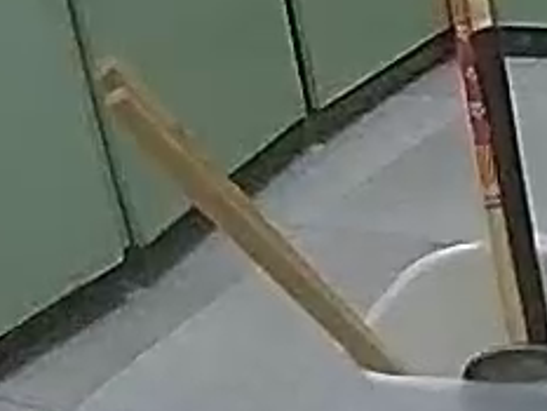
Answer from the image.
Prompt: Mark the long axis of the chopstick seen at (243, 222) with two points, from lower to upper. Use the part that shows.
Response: (394, 373) and (96, 67)

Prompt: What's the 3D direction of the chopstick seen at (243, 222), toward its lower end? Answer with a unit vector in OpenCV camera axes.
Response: x=0.63, y=0.65, z=0.41

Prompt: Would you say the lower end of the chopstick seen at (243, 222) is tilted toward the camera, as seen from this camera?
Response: No

